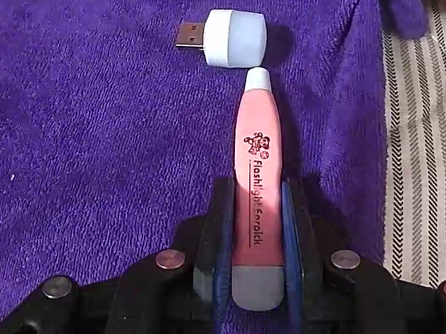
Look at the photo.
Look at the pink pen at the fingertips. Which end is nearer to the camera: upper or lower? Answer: lower
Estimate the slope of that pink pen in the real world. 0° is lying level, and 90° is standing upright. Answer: 1 degree
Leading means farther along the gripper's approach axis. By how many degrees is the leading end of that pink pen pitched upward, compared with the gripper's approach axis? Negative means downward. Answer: 47
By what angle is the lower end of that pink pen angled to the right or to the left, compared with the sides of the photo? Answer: 0 degrees
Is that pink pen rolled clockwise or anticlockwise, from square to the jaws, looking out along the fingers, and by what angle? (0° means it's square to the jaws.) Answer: 0 degrees
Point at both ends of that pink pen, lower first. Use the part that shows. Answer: column 258, row 311 and column 258, row 67
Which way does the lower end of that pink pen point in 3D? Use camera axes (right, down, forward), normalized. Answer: x=-0.04, y=0.96, z=-0.29
